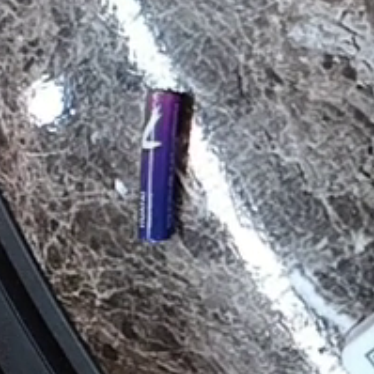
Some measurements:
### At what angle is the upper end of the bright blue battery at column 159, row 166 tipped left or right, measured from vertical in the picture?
right by 3°

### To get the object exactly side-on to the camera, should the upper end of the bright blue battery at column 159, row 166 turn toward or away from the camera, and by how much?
turn it away from the camera by 4°

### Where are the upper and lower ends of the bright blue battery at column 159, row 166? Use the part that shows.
column 165, row 91 and column 157, row 241

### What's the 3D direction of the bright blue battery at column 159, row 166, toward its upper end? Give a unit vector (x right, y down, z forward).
(0.04, -0.99, -0.10)

